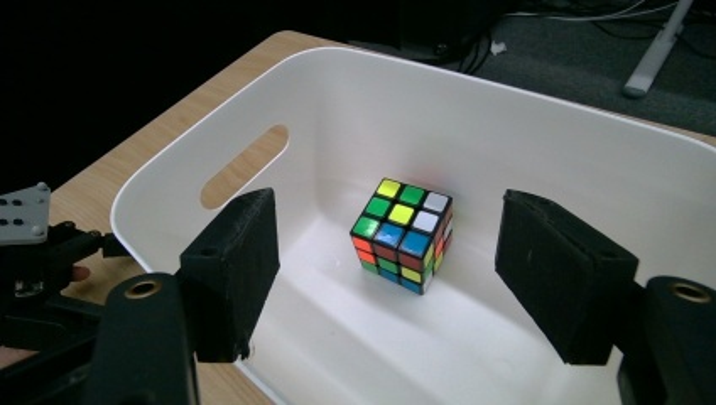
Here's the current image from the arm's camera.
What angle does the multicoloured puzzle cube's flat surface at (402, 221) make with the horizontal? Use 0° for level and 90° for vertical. 1°
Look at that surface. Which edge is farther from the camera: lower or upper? upper
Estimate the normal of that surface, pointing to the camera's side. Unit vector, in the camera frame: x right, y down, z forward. [-0.18, -0.59, -0.78]
